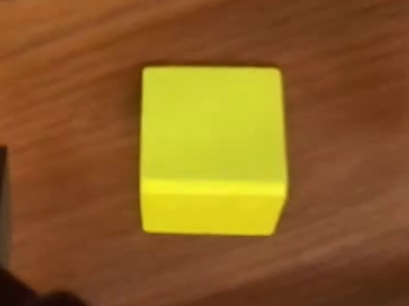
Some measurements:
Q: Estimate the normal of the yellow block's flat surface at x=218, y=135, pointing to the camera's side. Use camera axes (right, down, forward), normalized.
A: [0.01, -0.42, -0.91]
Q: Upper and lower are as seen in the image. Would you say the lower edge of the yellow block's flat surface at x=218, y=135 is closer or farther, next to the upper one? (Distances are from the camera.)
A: Closer.
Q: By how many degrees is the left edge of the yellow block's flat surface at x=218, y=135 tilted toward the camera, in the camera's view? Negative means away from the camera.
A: 2
